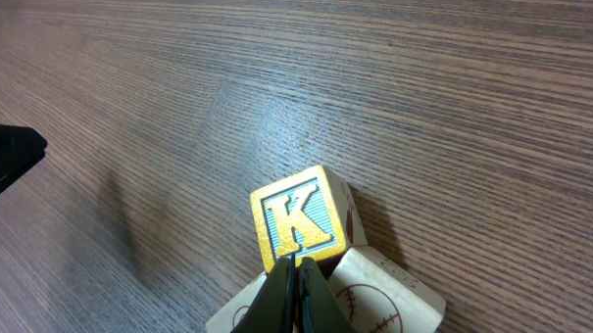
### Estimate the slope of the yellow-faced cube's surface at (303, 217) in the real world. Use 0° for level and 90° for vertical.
1 degree

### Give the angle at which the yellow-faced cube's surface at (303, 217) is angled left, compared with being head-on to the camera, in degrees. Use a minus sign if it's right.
23

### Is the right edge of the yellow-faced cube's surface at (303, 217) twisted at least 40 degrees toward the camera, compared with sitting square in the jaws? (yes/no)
No

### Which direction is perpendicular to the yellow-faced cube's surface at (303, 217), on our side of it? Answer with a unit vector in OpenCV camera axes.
(-0.41, -0.23, -0.88)

